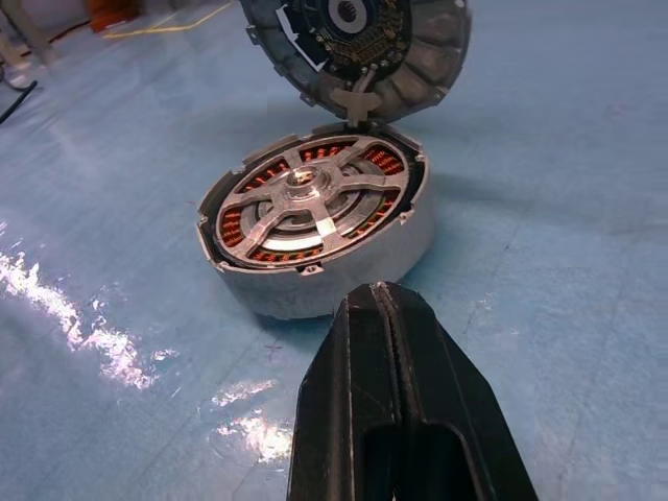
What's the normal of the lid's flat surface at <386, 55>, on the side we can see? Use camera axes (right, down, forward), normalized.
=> [-0.44, 0.69, -0.58]
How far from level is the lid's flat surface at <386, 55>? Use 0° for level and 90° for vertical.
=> 87 deg
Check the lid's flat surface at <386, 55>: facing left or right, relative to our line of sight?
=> Left
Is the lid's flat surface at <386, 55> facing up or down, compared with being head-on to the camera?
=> Down
